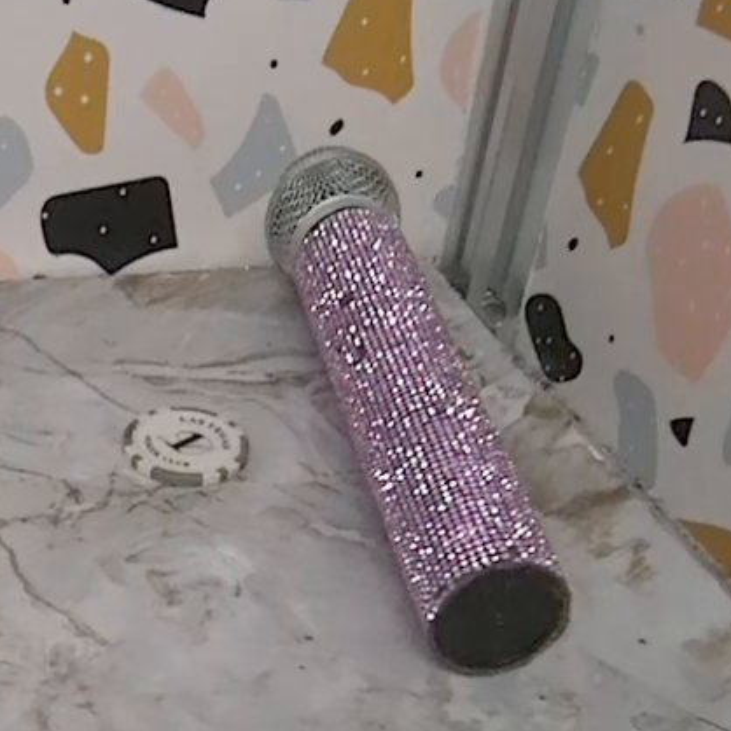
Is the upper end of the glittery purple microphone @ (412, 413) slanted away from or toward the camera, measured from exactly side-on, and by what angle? Away by 55°.
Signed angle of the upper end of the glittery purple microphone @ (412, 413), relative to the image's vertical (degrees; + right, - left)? -22
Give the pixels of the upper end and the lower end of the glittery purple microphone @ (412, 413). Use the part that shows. (307, 152) and (513, 666)
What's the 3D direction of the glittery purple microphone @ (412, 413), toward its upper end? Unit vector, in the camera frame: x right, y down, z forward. x=-0.22, y=-0.53, z=0.82
